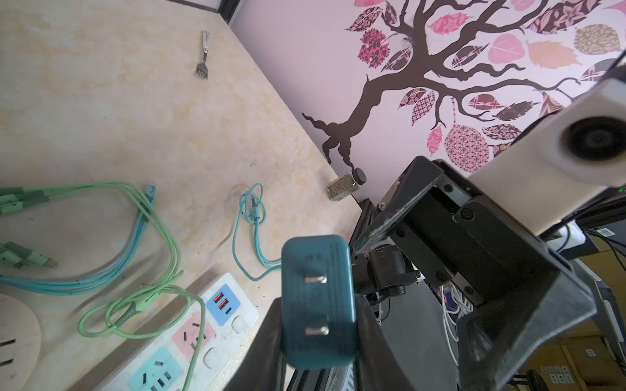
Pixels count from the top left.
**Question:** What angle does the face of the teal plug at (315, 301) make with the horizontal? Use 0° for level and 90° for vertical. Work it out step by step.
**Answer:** Normal (right, down, forward): x=0.01, y=-0.31, z=-0.95
Up: x=0.67, y=-0.44, z=-0.60
Result: 45 deg

